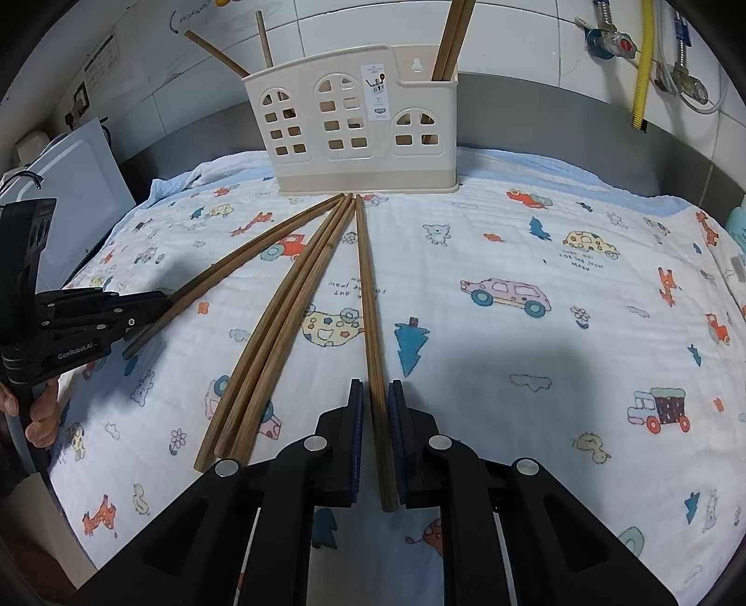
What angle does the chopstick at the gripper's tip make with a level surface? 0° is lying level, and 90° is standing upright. 1 deg
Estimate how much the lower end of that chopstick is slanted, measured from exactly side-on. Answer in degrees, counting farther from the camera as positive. -47
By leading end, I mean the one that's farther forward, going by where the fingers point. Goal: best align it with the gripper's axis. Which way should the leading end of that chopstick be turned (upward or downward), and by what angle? turn it 34 deg downward
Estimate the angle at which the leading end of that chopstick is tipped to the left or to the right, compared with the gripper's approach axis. 5 deg to the left
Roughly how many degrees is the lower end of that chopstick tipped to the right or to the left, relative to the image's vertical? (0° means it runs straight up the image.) 6 deg to the right
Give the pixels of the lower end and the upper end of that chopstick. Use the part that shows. (389,511) and (359,195)
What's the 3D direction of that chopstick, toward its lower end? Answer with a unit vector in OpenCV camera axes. [0.08, 0.72, -0.69]
